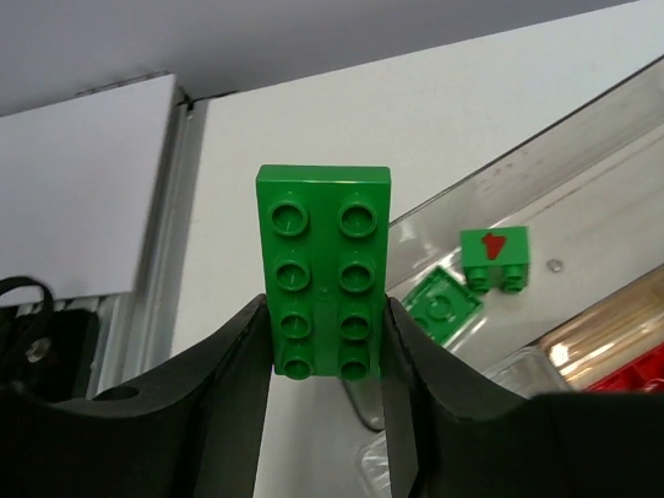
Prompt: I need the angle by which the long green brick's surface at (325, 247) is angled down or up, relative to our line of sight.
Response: down by 29 degrees

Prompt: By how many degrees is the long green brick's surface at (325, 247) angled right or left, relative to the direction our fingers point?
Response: left by 1 degree

